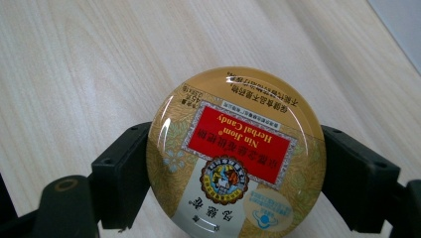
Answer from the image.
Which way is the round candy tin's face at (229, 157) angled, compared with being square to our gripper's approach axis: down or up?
Up.
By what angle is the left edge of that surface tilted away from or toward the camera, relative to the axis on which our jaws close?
Away from the camera by 2°.
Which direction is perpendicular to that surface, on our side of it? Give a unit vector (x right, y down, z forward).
(-0.03, -0.07, -1.00)
